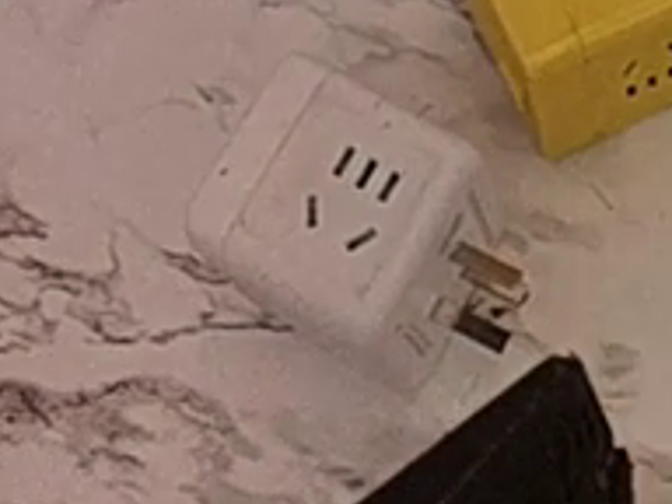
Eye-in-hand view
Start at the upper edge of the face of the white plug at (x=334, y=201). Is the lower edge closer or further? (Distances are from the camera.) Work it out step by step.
Normal (right, down, forward): [-0.23, -0.28, -0.93]
Result: Closer.

